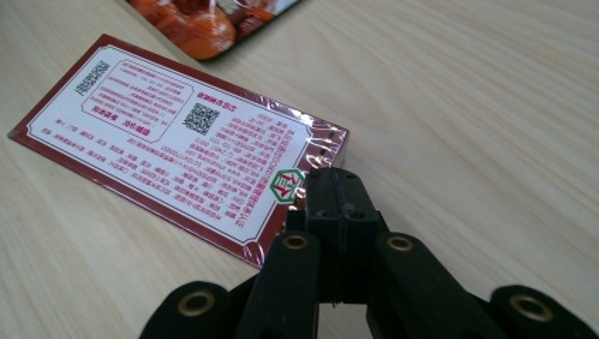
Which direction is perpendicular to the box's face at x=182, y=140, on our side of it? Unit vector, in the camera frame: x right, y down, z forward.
[-0.04, -0.37, -0.93]

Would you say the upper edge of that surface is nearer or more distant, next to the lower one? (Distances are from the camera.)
more distant

